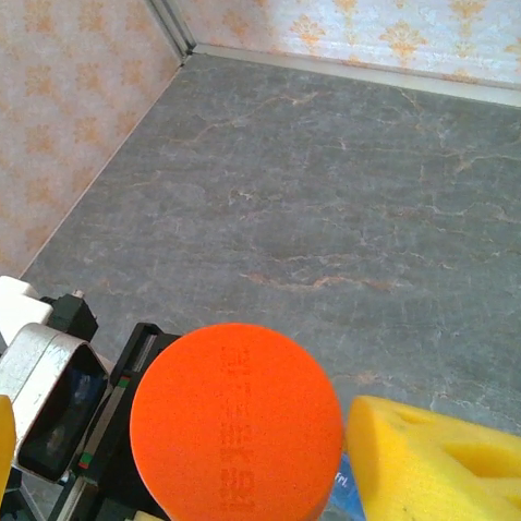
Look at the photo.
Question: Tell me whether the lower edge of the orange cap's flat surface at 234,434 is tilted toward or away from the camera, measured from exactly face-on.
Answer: Toward the camera.

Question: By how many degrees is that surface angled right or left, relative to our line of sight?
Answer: 1 deg right.

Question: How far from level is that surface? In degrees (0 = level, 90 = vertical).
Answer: 22 deg.

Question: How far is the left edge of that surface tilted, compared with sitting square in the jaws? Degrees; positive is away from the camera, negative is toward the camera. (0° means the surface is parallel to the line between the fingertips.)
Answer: 6

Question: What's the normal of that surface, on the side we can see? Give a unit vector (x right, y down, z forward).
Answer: (0.06, -0.55, -0.83)

